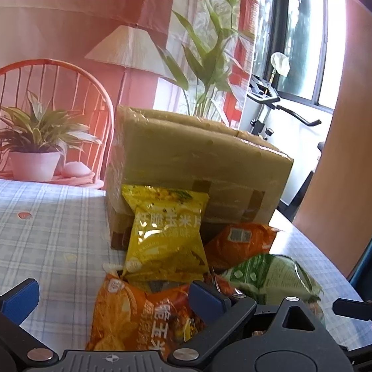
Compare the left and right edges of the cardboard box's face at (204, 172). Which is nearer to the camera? left
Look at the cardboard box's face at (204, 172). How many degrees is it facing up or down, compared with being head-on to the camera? down by 24 degrees
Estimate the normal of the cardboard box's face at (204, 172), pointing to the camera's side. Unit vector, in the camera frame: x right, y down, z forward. (0.29, 0.43, -0.86)
